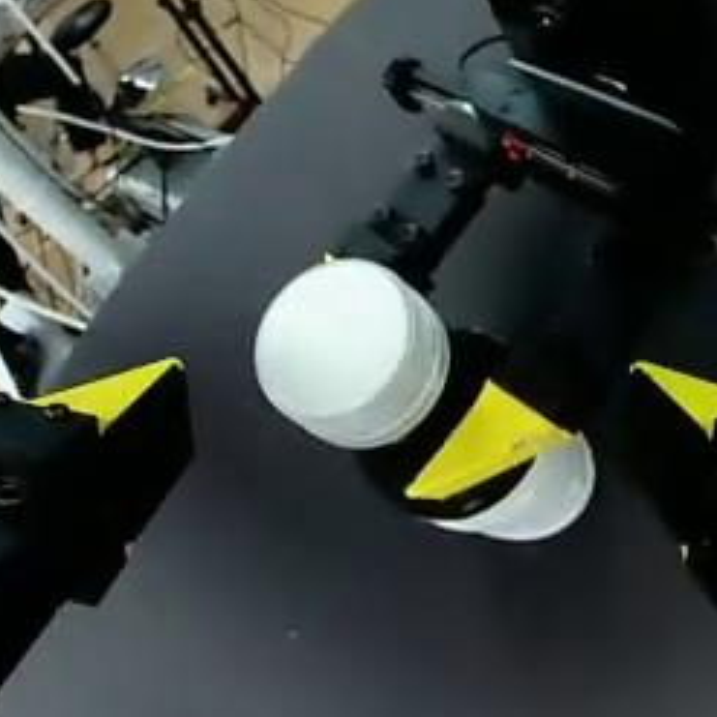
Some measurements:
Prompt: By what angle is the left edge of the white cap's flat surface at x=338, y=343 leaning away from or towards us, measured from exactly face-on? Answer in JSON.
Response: {"direction": "away", "degrees": 27}

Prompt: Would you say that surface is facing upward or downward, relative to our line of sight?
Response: up

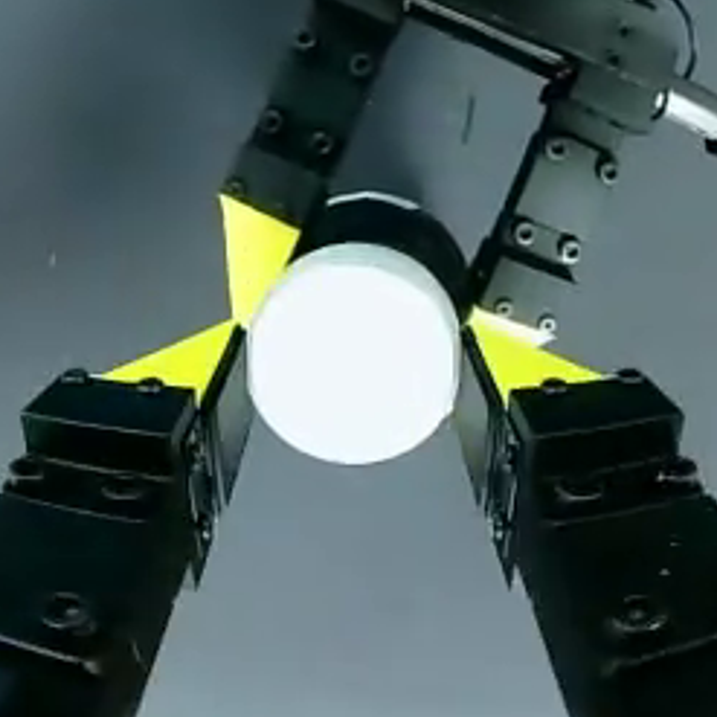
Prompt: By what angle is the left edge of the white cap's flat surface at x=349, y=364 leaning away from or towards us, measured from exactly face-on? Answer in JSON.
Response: {"direction": "away", "degrees": 1}

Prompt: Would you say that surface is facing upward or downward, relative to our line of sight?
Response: down

